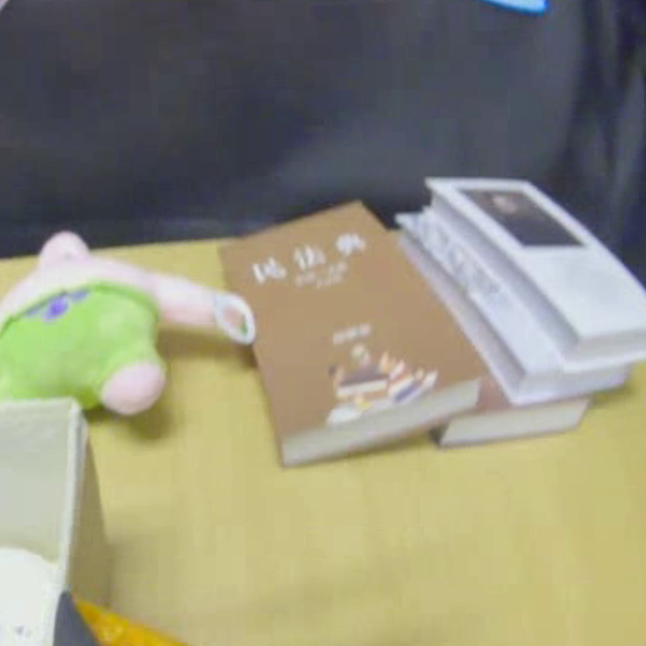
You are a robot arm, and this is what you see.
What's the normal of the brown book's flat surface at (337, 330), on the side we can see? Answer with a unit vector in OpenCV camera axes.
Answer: x=-0.14, y=-0.73, z=-0.67
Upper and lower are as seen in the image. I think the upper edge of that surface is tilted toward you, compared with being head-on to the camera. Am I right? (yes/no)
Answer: no
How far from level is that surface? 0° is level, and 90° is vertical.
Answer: 18°
